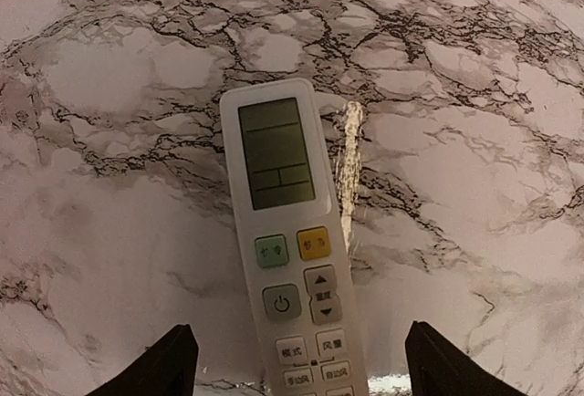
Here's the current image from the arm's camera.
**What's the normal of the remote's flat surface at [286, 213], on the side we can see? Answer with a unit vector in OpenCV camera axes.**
(-0.02, -0.09, -1.00)

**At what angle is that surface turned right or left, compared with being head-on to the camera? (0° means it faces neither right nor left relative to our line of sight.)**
left by 2 deg

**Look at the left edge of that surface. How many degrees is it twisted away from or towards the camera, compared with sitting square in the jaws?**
towards the camera by 1 deg

